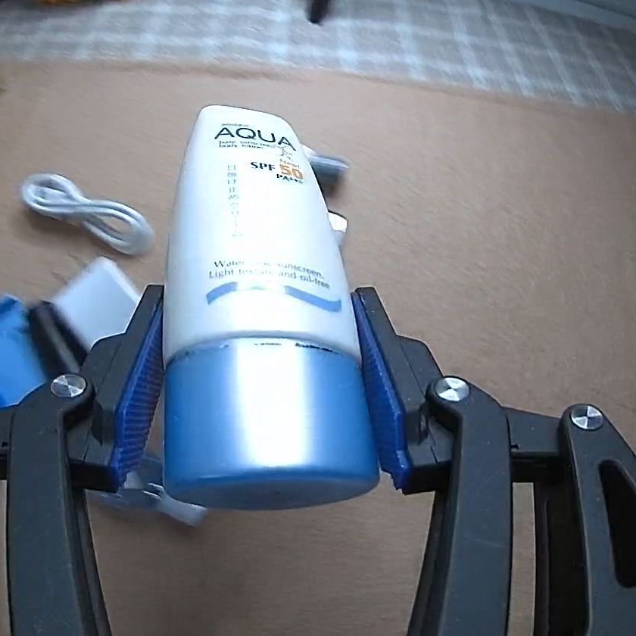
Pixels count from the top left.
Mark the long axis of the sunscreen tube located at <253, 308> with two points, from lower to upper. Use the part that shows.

<268, 510> and <239, 103>

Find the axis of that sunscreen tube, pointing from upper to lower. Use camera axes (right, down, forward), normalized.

(0.14, 0.89, -0.43)

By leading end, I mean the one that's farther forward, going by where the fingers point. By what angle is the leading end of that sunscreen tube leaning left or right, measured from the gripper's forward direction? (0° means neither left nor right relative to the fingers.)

5° left.

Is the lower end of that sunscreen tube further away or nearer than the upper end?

Nearer.

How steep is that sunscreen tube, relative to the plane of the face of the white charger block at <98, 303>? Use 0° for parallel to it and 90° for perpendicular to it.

8°.

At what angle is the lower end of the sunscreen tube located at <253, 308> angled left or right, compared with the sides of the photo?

4° right.

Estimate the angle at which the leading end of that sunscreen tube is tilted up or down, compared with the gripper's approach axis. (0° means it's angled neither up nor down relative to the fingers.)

32° up.

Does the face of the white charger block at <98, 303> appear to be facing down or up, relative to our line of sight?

Up.

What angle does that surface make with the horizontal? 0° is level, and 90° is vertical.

1°.

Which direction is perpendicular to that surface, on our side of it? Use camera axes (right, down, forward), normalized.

(0.13, -0.31, -0.94)

